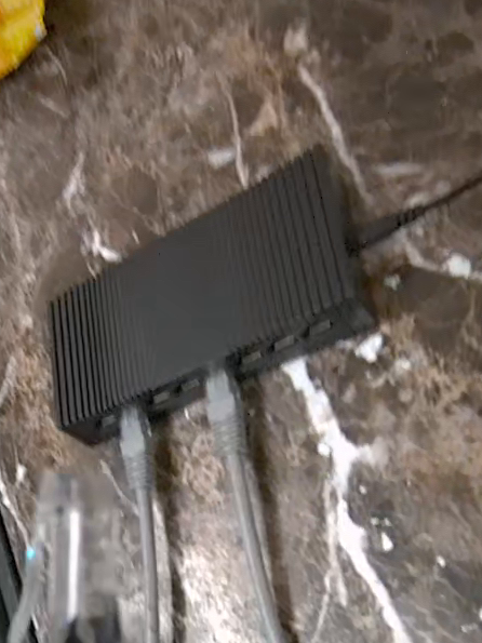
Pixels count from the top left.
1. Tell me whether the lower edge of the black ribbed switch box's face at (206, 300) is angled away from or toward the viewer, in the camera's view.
Toward the viewer
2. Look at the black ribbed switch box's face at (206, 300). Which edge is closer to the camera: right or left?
The right edge
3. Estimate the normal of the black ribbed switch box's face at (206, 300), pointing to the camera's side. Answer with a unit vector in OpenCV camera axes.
[-0.44, -0.39, -0.81]
